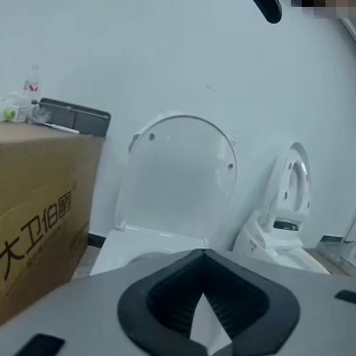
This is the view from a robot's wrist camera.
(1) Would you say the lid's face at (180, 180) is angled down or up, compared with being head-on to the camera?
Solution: down
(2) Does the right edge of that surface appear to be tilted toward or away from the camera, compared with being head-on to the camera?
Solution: away from the camera
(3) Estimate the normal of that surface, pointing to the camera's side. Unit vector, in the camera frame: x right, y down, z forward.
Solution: x=0.15, y=0.19, z=-0.97
